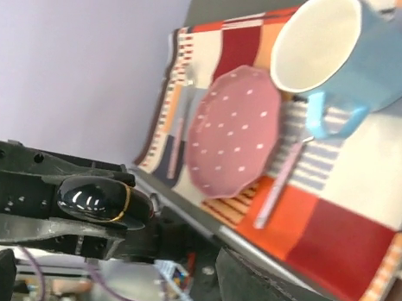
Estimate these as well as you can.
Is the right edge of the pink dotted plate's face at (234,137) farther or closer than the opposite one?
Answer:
Closer
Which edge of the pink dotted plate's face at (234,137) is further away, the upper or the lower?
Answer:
The upper edge
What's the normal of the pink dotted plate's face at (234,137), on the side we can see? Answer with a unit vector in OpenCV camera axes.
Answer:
[-0.78, -0.20, -0.59]
